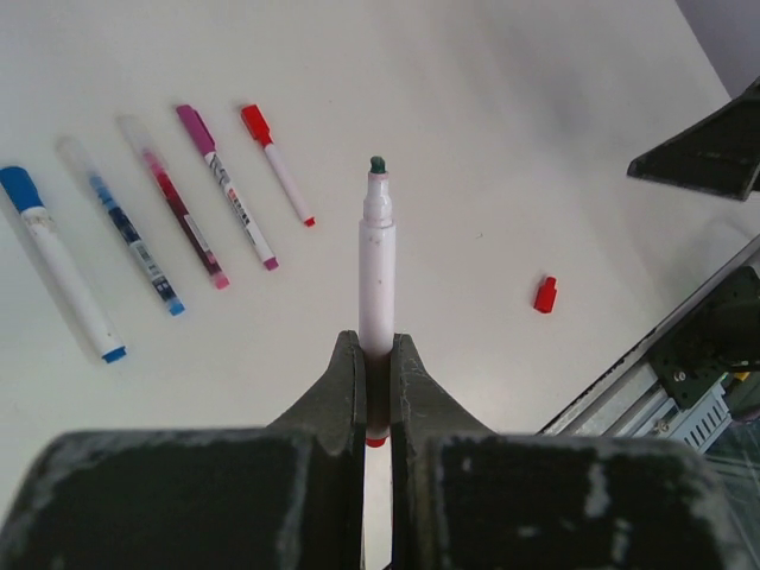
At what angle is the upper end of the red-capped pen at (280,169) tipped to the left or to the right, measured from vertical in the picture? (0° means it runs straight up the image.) 28 degrees to the left.
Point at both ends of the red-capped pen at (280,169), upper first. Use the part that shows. (247,107) and (311,226)
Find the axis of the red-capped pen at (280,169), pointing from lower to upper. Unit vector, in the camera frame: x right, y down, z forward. (-0.47, -0.88, -0.04)
